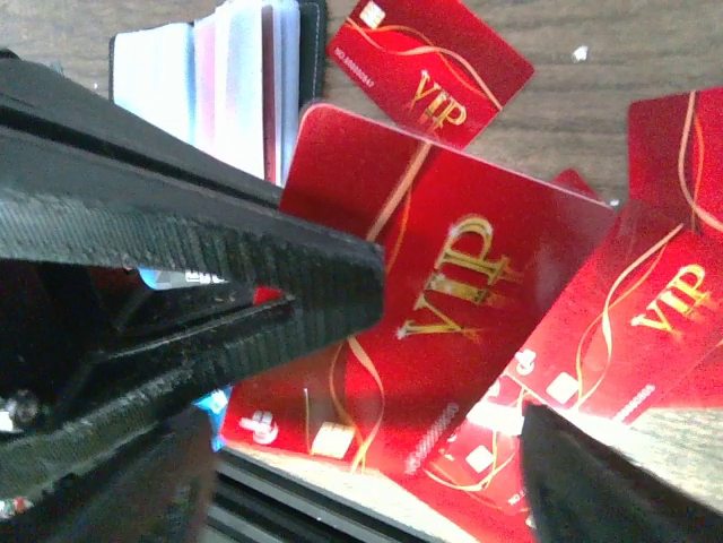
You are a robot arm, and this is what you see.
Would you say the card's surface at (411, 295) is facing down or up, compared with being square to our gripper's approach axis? Down.
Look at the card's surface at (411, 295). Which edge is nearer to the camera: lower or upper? The upper edge.
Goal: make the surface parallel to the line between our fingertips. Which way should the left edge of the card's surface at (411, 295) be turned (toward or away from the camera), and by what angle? Turn it 1 degree away from the camera.
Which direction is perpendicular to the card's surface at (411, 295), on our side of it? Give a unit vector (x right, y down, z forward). x=0.01, y=0.56, z=-0.83
